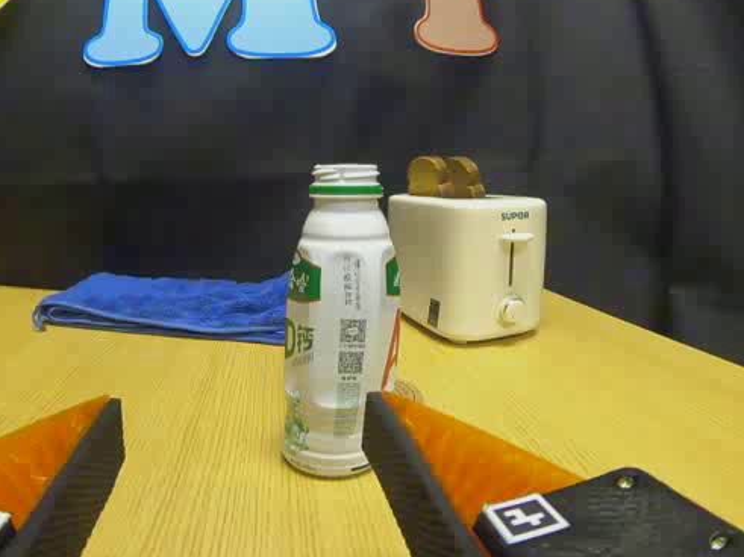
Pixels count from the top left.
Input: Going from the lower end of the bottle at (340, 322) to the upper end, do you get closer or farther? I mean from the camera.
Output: closer
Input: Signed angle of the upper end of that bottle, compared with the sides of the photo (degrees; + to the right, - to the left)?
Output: 8
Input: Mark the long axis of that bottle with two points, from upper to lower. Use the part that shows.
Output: (356, 164) and (313, 477)
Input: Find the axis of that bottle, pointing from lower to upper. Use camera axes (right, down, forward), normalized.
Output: x=0.10, y=-0.98, z=-0.19
